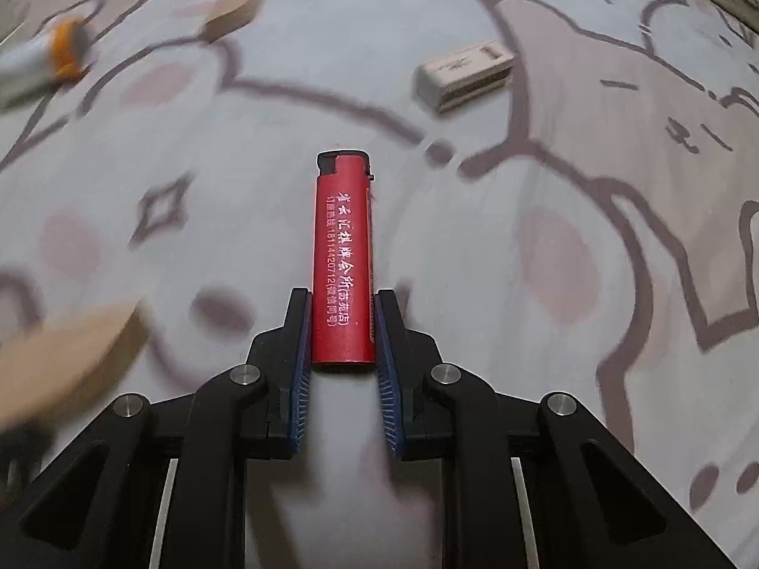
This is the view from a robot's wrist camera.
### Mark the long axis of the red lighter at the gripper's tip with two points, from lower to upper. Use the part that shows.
(342, 363) and (340, 150)

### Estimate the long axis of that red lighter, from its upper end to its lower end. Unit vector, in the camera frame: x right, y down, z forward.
[0.05, 0.93, -0.37]

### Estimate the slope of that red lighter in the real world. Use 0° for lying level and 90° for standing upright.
0°

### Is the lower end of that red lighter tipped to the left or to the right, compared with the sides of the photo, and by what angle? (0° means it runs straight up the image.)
Right by 1°

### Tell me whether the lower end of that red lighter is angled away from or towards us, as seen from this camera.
Towards

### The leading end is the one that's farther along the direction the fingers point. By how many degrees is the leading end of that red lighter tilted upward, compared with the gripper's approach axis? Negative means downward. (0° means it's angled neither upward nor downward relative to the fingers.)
41

